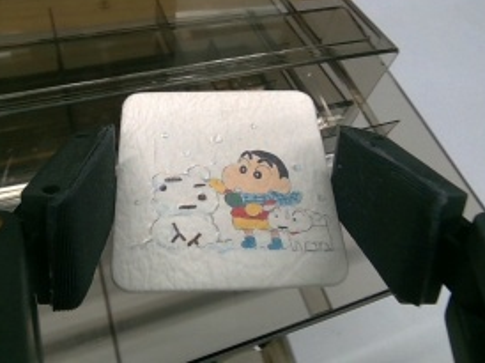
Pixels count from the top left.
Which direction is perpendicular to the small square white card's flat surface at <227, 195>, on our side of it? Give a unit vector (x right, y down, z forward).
(0.12, -0.34, -0.93)

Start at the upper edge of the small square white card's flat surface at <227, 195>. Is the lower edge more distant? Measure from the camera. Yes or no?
No.

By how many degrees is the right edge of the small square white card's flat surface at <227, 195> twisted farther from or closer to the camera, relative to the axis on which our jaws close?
1° farther.

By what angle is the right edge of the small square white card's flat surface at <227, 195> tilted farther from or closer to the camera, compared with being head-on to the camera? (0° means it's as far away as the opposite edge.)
5° farther.

